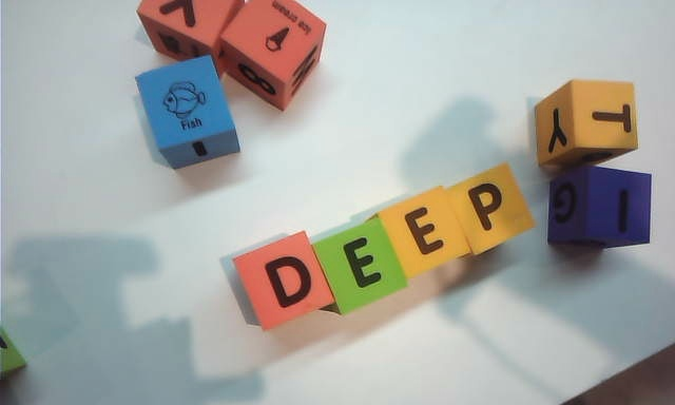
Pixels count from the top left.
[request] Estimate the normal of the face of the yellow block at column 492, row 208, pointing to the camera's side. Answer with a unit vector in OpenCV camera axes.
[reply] x=0.11, y=-0.19, z=-0.98
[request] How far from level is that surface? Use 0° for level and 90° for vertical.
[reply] 1°
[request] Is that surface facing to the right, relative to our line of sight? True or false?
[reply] True
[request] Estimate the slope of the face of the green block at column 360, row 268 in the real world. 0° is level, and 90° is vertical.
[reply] 1°
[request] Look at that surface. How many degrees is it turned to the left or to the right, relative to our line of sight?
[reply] To the right by 11°
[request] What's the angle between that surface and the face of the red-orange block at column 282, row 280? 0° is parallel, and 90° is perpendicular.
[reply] 1°
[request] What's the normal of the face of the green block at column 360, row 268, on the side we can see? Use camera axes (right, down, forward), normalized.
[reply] x=0.14, y=-0.17, z=-0.97
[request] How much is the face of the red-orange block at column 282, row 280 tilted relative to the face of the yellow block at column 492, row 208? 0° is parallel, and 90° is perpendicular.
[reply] 1°
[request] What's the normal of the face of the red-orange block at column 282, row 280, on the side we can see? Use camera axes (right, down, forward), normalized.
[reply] x=0.12, y=-0.17, z=-0.98
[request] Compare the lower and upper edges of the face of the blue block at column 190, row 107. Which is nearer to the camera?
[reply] The lower edge
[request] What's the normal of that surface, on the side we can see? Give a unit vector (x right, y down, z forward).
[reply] x=0.13, y=-0.15, z=-0.98
